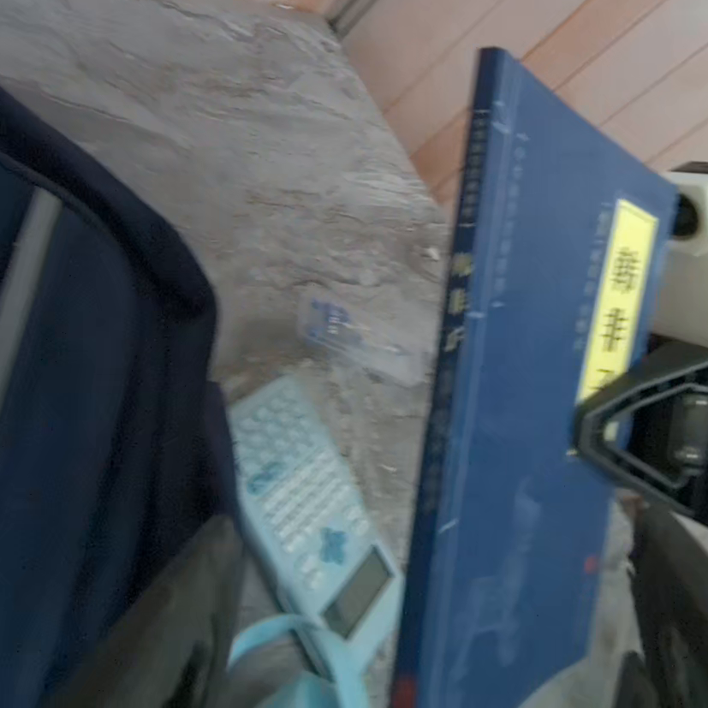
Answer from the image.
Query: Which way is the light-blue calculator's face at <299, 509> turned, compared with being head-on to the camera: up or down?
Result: up
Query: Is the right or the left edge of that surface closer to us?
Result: the left edge
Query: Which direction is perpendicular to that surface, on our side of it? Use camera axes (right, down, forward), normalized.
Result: (0.64, -0.40, -0.66)
